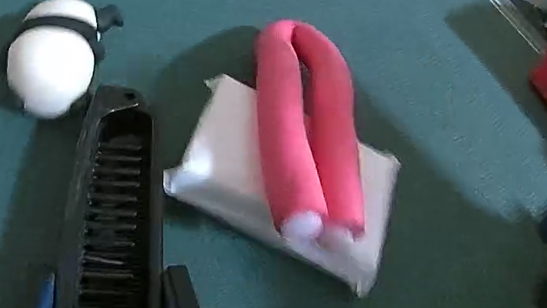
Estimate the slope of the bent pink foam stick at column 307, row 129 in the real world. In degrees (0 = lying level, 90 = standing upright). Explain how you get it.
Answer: Ends: upper column 295, row 18; lower column 311, row 241
Axis, lower to upper (right, down, forward): (0.01, -0.71, 0.71)
Up: (0.38, -0.58, -0.72)
Result: 5°
